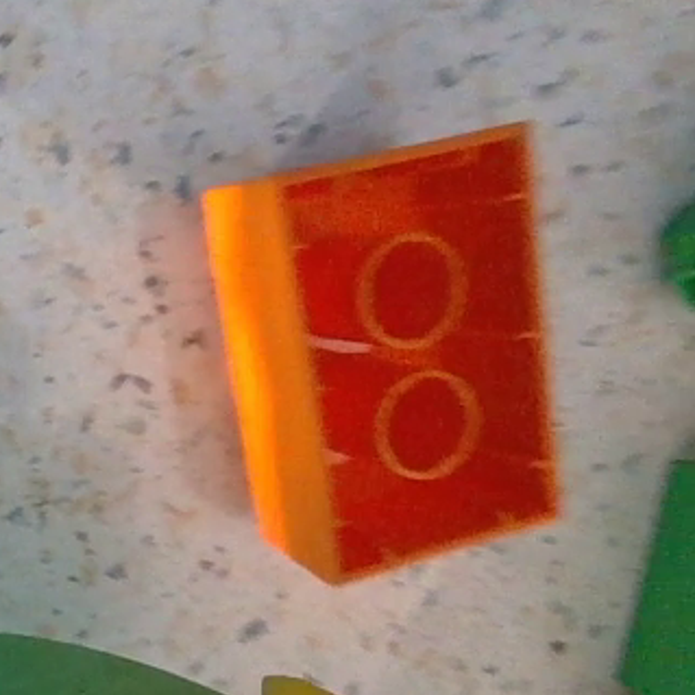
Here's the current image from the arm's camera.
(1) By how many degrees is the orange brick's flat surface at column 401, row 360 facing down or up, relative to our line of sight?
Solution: down by 7 degrees
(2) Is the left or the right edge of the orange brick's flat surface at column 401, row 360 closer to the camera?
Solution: the left edge
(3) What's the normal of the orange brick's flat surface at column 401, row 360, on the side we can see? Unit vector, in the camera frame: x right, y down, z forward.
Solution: (0.52, 0.08, -0.85)
